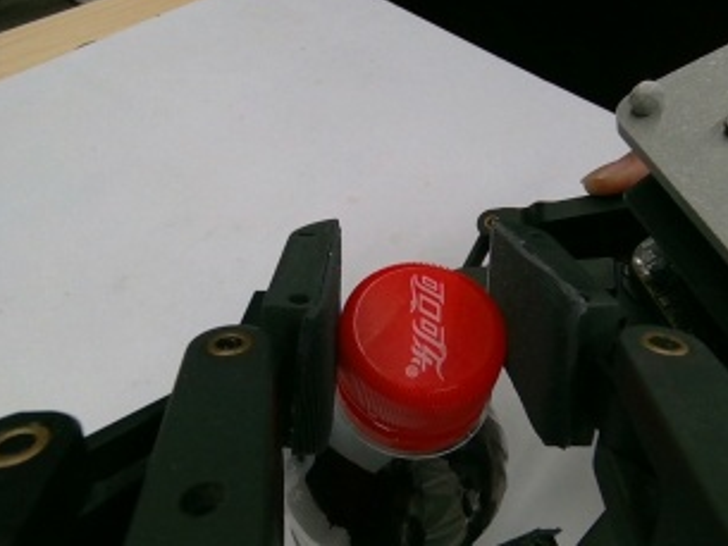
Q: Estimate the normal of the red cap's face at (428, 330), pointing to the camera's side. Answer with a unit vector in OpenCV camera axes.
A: x=0.04, y=-0.53, z=-0.84
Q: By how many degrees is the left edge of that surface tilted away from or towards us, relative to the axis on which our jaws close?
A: 4° towards us
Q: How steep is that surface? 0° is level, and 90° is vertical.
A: 5°
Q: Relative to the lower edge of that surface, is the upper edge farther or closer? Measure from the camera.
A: Farther
